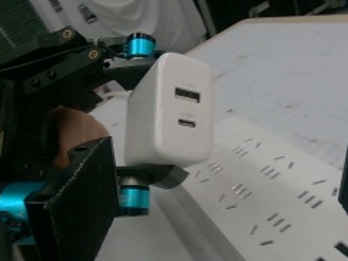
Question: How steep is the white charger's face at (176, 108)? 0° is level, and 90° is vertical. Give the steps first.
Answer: Normal (right, down, forward): (0.37, -0.26, -0.89)
Up: (-0.41, -0.80, -0.43)
Result: 64°

